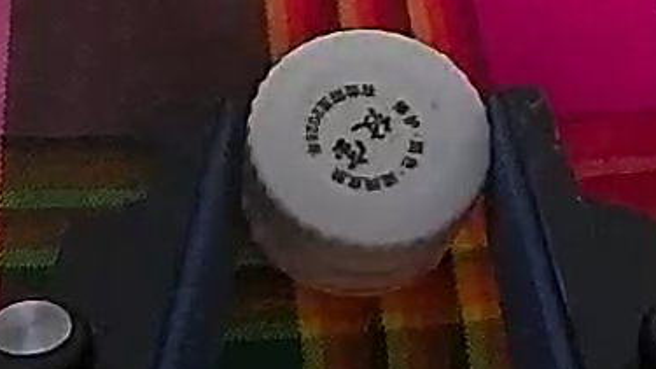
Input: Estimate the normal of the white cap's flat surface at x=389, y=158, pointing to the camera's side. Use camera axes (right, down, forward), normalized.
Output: [0.06, -0.37, -0.93]
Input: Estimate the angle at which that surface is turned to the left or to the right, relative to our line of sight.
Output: 7° right
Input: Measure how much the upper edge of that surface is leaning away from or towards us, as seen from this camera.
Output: 23° away
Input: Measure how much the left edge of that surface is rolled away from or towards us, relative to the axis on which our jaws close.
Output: 4° towards
